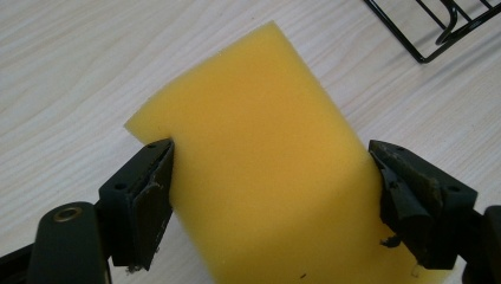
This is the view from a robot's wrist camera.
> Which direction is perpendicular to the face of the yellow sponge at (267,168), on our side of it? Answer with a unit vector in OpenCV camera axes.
x=-0.09, y=-0.29, z=-0.95
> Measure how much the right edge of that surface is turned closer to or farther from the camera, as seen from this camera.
2° closer
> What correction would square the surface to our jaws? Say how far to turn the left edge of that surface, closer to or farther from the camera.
Turn it 5° closer to the camera
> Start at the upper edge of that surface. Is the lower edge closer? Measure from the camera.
Yes
